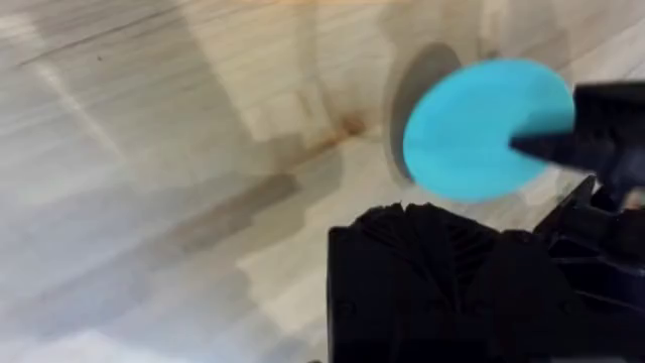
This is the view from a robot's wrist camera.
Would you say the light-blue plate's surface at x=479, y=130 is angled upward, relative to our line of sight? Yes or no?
No
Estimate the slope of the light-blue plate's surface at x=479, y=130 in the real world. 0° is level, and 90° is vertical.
39°
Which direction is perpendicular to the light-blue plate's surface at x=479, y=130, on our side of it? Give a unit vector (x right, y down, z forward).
[0.02, 0.63, -0.78]
